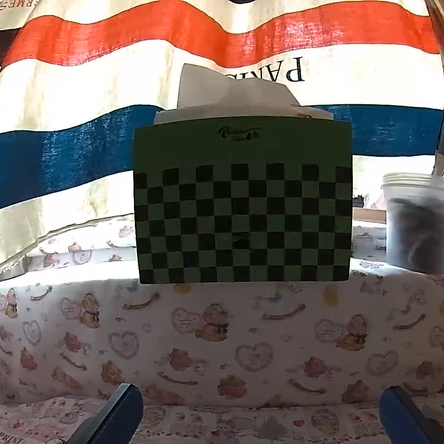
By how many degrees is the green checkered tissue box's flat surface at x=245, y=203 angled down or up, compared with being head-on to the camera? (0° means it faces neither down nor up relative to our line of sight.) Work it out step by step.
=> Normal (right, down, forward): x=-0.11, y=0.06, z=-0.99
Result: 0°.
